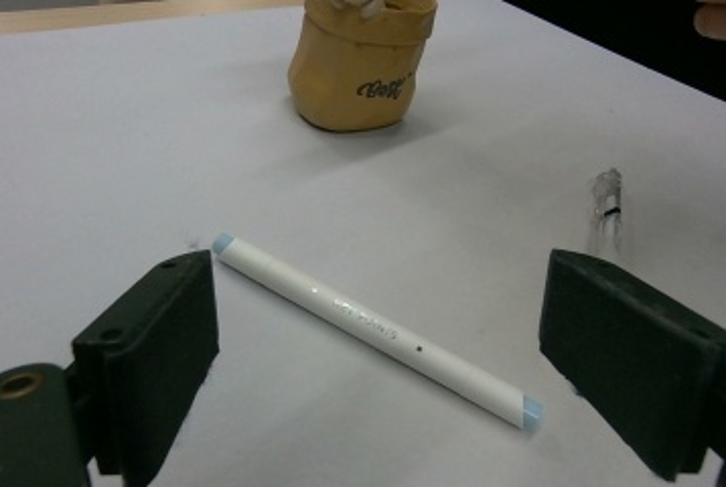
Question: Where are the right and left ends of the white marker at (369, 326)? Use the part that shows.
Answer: (539, 420) and (215, 241)

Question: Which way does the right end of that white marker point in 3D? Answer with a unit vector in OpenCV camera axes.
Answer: (0.87, 0.44, -0.21)

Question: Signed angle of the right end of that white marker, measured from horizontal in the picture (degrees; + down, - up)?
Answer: 29

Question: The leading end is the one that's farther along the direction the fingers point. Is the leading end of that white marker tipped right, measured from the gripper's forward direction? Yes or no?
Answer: No

